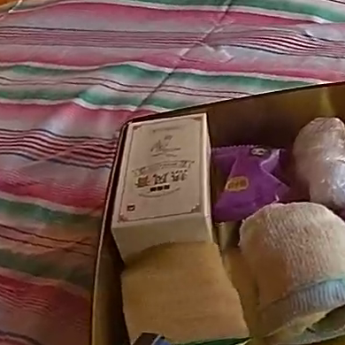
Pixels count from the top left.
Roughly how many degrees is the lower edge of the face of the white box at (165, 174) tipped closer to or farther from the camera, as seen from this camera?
closer to the camera by 52 degrees
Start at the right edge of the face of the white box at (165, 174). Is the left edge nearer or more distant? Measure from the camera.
more distant
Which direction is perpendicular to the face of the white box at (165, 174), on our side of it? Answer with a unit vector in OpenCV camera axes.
[-0.21, -0.77, -0.61]
